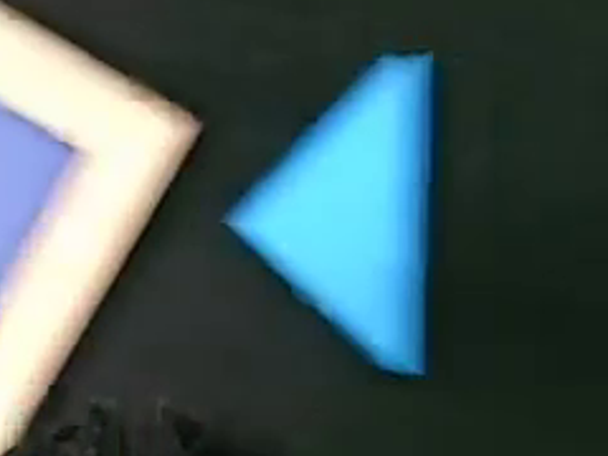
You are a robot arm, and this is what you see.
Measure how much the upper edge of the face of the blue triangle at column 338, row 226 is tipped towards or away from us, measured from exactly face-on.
9° towards

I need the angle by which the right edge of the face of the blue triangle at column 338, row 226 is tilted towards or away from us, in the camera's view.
6° away

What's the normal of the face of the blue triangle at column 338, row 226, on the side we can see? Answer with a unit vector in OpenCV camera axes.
(0.08, 0.16, -0.98)

